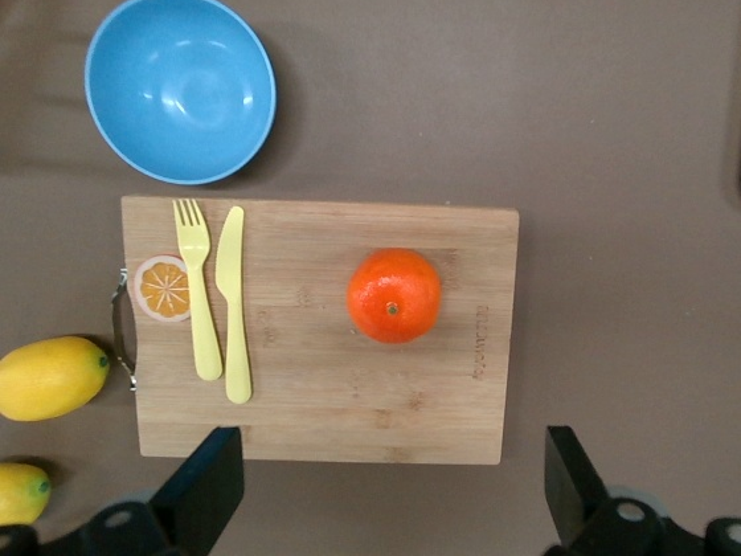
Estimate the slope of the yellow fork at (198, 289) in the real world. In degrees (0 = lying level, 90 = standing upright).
1°

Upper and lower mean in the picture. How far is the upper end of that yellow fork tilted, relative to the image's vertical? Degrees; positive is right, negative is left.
-6

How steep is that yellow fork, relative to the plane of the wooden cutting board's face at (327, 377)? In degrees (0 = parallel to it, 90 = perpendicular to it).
0°

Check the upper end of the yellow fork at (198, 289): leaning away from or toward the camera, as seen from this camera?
toward the camera

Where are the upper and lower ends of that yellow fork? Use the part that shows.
(189, 199) and (208, 380)

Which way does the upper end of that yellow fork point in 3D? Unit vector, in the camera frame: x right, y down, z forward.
x=-0.04, y=-0.97, z=-0.26

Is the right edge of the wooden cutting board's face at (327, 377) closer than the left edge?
yep

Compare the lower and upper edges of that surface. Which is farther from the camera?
the lower edge

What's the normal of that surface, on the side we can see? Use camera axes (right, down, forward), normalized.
x=-0.08, y=0.25, z=-0.96

